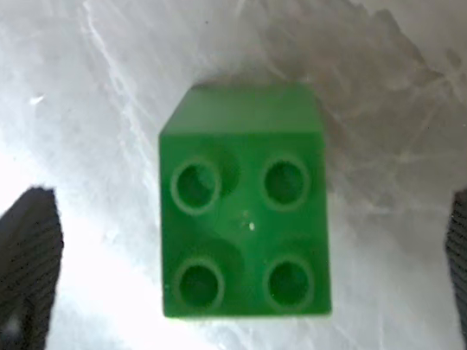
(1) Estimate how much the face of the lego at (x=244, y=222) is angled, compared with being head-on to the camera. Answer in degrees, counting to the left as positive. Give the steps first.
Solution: Normal (right, down, forward): [-0.07, 0.32, -0.95]
Result: 3
